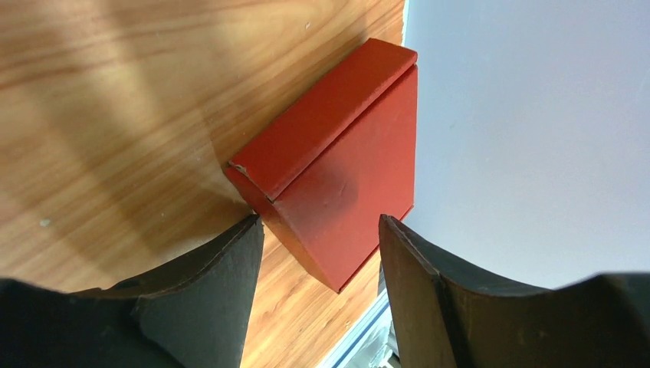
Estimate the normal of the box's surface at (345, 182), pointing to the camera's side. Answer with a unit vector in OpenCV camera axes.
x=0.68, y=0.44, z=-0.58

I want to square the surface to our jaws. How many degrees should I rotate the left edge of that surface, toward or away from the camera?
Turn it away from the camera by 43 deg

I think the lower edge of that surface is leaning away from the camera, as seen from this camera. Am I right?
Yes

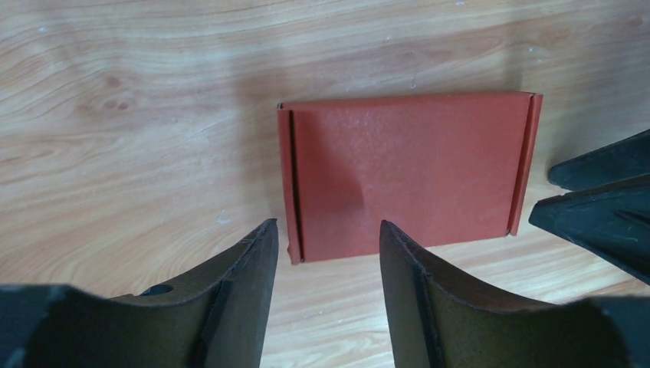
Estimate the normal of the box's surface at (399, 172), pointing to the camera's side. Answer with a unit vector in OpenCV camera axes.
x=0.15, y=0.35, z=-0.93

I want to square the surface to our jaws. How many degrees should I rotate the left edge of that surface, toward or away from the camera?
Turn it away from the camera by 9 deg

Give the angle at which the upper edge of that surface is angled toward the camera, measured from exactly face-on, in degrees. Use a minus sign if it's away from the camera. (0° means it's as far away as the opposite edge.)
20

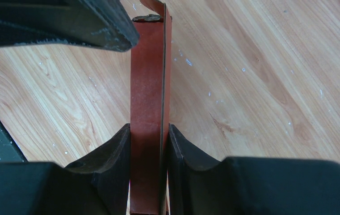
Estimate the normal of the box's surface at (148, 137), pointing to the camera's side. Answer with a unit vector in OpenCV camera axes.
x=-0.05, y=0.06, z=-1.00

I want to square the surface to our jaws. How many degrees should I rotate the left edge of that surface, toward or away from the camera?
Turn it toward the camera by 9 deg

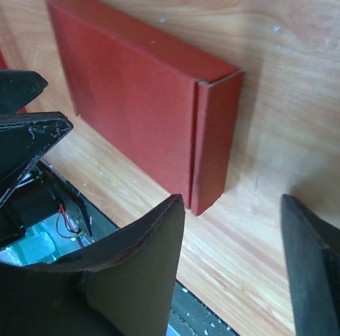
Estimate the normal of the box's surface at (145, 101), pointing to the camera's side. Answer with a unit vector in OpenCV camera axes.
x=-0.76, y=0.45, z=-0.47

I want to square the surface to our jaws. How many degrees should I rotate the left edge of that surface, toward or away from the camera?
Turn it toward the camera by 40 deg

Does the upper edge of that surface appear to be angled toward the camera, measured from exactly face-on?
Yes

